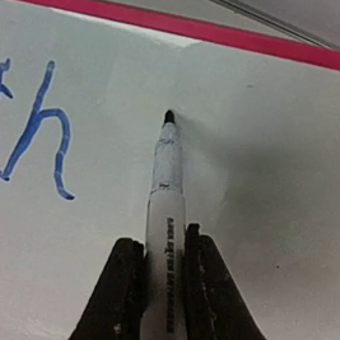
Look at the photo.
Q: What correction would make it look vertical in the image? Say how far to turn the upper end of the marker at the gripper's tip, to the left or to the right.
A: Turn it 2° left
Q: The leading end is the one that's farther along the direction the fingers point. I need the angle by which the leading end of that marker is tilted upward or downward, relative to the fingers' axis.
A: 10° down
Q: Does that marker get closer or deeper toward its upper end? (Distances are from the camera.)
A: Deeper
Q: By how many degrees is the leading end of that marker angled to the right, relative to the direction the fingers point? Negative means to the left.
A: 2
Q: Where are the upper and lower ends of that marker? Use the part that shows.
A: (170, 111) and (162, 339)
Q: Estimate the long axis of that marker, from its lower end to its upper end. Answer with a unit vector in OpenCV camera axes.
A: (0.01, -0.56, 0.83)
